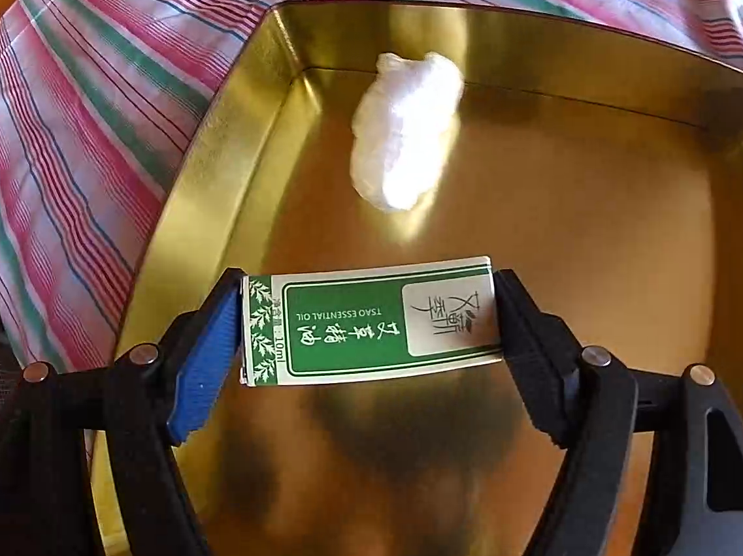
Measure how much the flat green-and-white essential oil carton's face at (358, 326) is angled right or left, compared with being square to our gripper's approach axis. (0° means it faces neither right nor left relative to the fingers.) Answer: 1° right.
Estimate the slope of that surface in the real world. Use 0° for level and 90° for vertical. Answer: 10°.
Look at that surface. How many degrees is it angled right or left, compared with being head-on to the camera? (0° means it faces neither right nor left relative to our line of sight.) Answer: 0°.
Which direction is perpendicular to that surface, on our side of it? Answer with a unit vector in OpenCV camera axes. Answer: (0.03, -0.14, -0.99)
